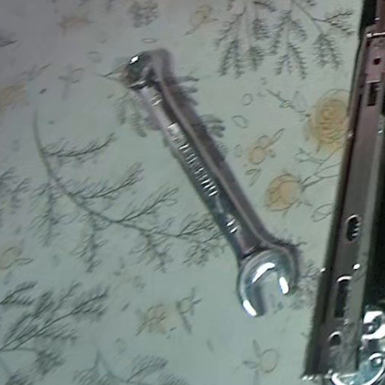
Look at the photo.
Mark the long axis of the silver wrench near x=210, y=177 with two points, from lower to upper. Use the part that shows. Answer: x=282, y=298 and x=137, y=54
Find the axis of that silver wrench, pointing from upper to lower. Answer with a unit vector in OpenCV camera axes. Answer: (0.44, 0.73, -0.53)
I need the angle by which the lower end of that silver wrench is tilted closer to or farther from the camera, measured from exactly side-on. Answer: closer by 34 degrees
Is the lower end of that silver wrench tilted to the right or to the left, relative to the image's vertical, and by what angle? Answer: right by 31 degrees
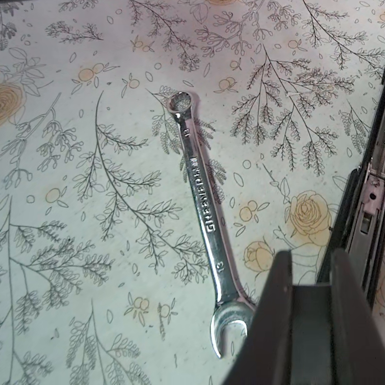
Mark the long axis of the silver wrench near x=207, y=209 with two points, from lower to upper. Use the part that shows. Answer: x=241, y=346 and x=179, y=92
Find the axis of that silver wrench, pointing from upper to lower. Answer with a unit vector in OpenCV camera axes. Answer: (0.26, 0.90, -0.35)
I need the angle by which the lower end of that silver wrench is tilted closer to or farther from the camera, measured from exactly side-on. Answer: closer by 19 degrees
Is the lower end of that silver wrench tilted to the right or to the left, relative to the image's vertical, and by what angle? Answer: right by 14 degrees
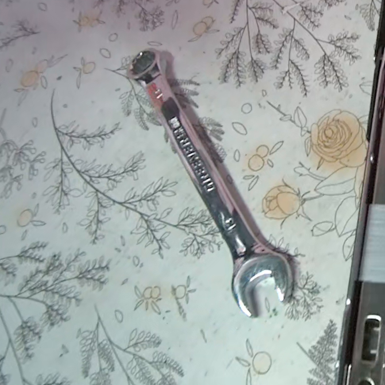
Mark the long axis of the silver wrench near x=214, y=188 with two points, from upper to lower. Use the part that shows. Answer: x=137, y=52 and x=279, y=303
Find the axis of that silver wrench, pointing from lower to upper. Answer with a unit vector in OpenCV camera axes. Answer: (-0.35, -0.70, 0.62)
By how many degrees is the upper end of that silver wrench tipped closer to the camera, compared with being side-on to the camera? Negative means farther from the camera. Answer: -42
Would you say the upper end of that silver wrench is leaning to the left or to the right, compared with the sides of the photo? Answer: left
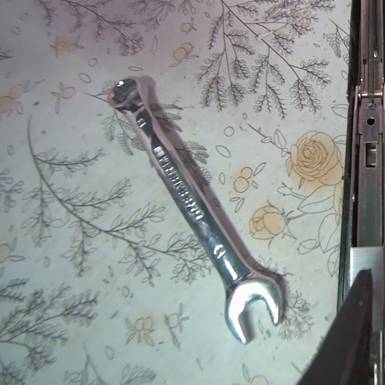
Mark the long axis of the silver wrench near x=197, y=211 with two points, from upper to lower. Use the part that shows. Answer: x=118, y=80 and x=269, y=330
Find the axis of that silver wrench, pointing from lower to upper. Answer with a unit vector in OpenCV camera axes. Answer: (-0.44, -0.75, 0.49)
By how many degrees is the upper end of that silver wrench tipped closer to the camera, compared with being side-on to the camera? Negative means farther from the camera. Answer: -31
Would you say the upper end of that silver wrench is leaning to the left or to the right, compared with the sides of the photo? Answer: left
